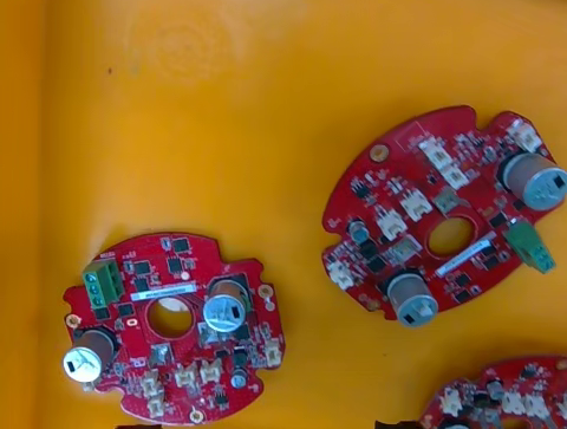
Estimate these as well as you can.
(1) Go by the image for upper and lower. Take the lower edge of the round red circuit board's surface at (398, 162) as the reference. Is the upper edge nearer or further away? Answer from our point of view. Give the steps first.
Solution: Normal (right, down, forward): [0.13, 0.51, -0.85]
Result: nearer
